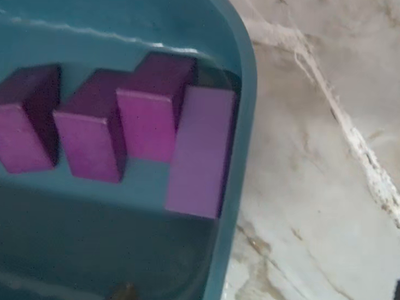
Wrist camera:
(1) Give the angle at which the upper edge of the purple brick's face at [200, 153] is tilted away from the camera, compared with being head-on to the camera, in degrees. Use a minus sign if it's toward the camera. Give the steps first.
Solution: Normal (right, down, forward): [-0.29, -0.10, -0.95]
Result: 6
